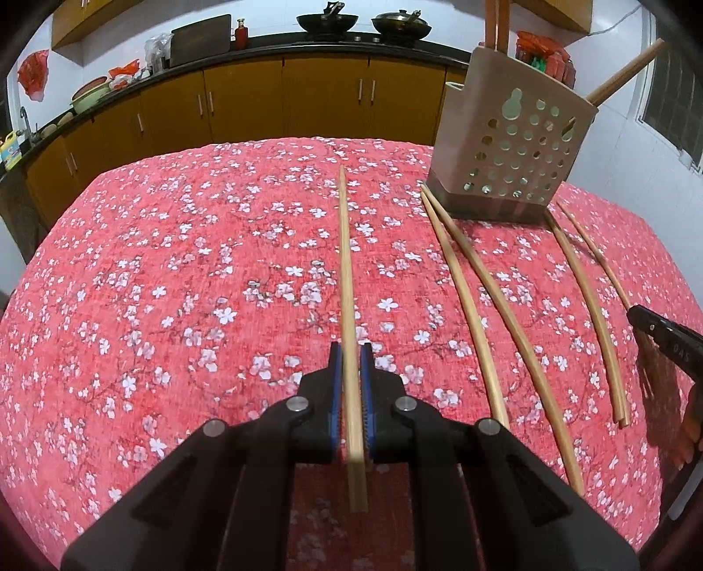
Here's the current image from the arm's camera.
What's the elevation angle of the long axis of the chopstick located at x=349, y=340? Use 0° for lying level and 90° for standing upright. 3°
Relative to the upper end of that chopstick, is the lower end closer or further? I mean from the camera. closer
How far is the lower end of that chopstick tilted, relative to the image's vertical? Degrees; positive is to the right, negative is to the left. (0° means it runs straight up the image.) 3
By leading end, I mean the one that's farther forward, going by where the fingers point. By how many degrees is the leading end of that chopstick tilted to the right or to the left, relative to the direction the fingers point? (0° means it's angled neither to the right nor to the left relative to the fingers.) left by 3°
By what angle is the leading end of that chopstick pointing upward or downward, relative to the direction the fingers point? up by 33°
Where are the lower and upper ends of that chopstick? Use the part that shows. x=358, y=512 and x=341, y=165
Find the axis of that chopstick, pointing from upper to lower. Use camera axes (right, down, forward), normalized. [0.05, 0.75, -0.66]
